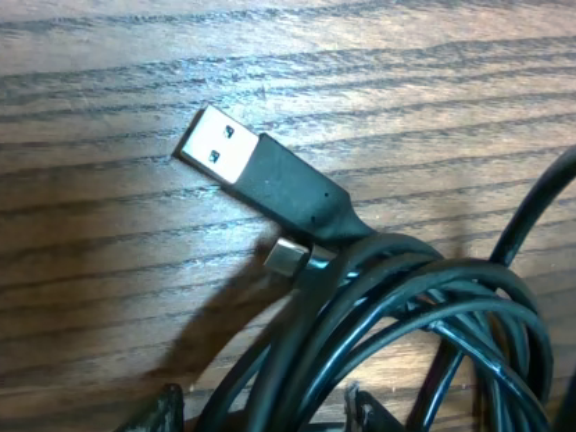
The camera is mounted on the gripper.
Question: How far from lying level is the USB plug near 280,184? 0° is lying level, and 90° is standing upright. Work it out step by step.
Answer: Ends: right 367,241; left 190,126
Axis, left to right (right, down, forward): (0.81, 0.51, 0.30)
Up: (0.36, 0.05, -0.93)
Result: 2 degrees

